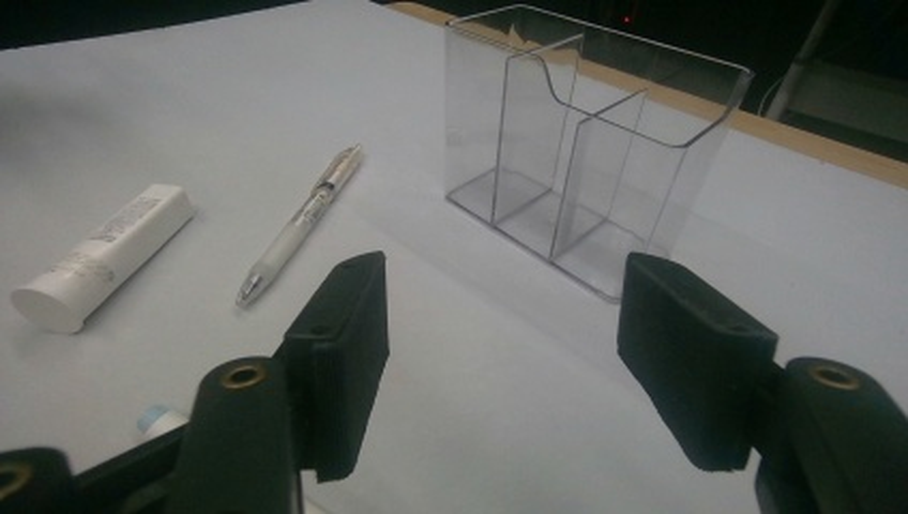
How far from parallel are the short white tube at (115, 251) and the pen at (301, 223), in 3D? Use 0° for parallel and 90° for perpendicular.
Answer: 7°
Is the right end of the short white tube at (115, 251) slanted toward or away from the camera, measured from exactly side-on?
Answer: away
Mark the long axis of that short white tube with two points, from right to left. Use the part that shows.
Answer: (183, 190) and (34, 323)
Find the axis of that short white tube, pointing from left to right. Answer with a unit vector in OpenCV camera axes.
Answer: [0.12, -0.62, 0.78]
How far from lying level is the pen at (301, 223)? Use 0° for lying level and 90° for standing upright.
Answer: 0°
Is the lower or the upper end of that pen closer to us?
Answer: lower
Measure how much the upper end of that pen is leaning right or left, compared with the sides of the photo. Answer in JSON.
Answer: {"direction": "right", "degrees": 38}
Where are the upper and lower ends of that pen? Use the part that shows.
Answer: (360, 146) and (238, 305)
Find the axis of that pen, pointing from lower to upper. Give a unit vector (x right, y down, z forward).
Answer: [0.22, -0.65, 0.73]
